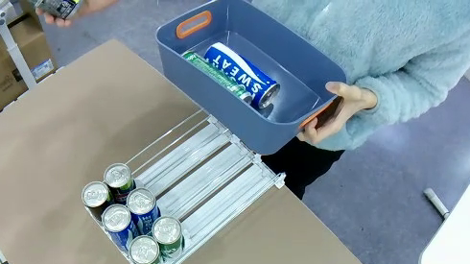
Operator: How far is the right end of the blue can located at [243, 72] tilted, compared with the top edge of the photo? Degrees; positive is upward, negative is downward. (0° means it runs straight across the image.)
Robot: -39
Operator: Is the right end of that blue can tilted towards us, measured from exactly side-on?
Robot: Yes.
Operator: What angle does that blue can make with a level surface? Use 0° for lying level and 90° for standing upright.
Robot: 2 degrees.
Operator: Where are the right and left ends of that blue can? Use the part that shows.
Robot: [275, 98] and [210, 47]
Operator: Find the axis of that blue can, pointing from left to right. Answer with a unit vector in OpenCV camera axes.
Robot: (0.70, 0.65, -0.29)
